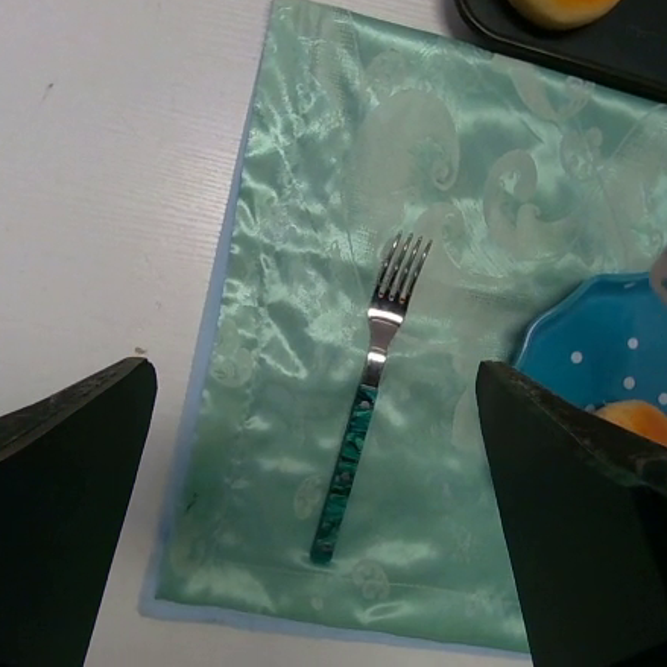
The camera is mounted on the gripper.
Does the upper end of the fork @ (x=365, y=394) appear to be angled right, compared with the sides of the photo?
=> yes
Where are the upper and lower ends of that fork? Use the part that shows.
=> (x=408, y=234) and (x=319, y=564)
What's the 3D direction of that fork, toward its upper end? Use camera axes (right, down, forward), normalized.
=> (0.26, -0.96, 0.03)
